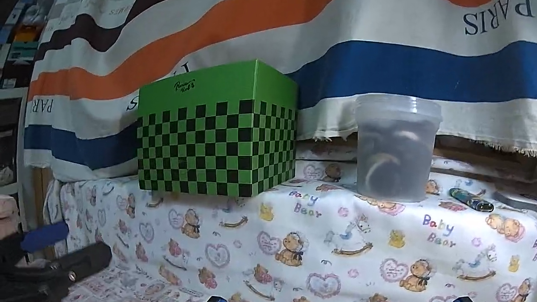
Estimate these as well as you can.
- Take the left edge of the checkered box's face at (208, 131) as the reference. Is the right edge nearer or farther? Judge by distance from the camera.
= nearer
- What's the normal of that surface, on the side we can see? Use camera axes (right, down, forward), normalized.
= (-0.40, 0.06, -0.91)
